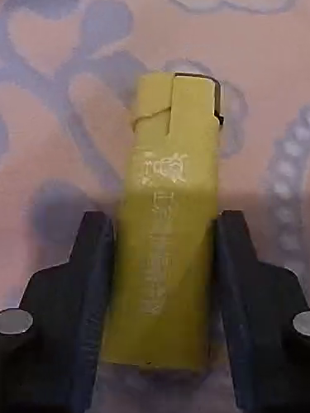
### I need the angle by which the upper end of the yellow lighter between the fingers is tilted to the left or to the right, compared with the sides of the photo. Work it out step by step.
Ends: upper (x=178, y=72); lower (x=146, y=371)
Result: 6 degrees right

